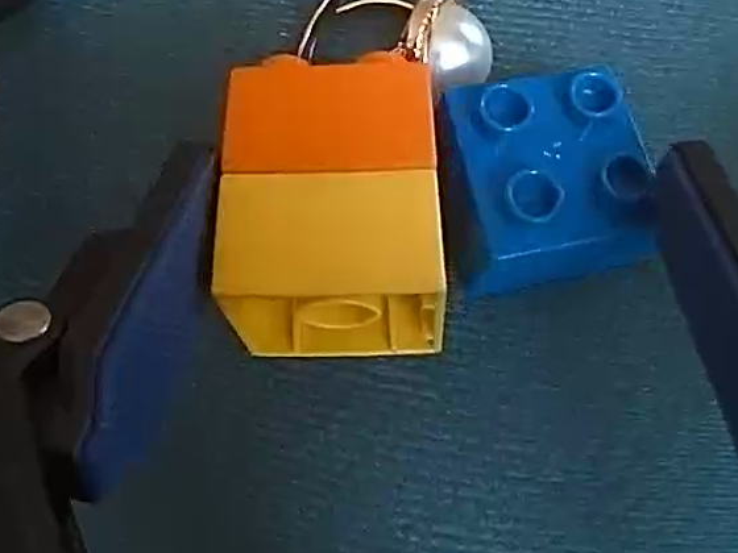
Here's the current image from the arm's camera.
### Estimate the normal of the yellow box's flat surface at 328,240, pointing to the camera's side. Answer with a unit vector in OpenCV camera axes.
[-0.07, -0.32, -0.94]

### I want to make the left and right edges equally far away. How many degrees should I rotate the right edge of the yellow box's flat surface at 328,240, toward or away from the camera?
Turn it away from the camera by 7 degrees.

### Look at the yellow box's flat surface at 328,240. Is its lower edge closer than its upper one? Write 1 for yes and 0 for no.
1

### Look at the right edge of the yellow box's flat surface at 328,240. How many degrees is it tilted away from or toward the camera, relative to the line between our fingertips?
0 degrees.

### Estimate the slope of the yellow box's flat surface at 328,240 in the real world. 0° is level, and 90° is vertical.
3 degrees.

